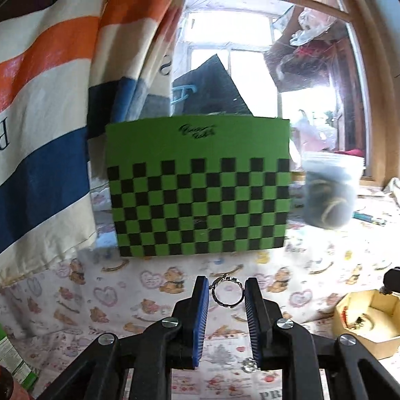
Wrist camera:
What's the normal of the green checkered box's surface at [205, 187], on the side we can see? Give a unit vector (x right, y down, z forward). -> (0.02, 0.23, -0.97)
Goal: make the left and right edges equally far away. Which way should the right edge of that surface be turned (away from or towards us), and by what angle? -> turn it 3 degrees towards us
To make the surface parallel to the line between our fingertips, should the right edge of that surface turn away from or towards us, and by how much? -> turn it 7 degrees towards us
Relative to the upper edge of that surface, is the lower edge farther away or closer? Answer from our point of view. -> farther away
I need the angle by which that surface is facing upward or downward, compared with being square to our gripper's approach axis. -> 6 degrees down
